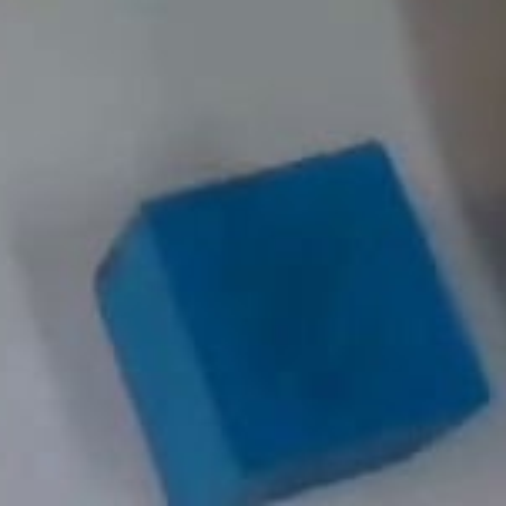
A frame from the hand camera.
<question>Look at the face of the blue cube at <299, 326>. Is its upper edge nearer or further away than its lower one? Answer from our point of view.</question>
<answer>further away</answer>
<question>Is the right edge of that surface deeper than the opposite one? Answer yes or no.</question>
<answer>yes</answer>
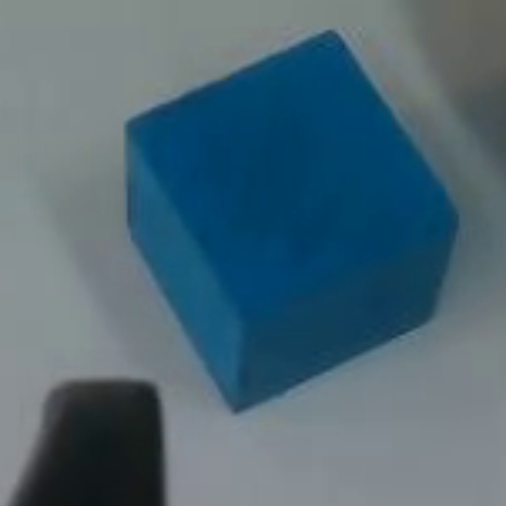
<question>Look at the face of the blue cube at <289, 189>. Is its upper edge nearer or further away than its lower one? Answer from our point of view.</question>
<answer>further away</answer>
